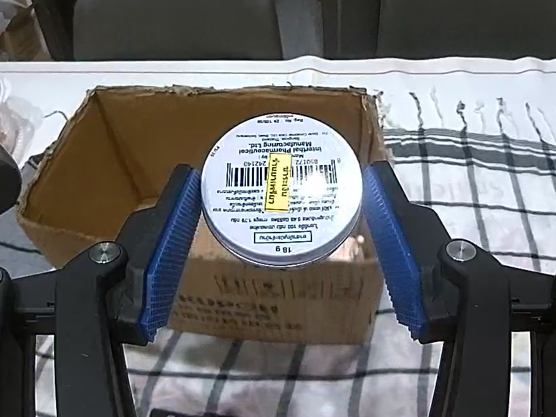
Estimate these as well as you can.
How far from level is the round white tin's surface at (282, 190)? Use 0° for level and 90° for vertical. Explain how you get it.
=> Normal (right, down, forward): (-0.03, -0.24, -0.97)
Up: (-0.08, -0.61, -0.79)
Result: 24 degrees
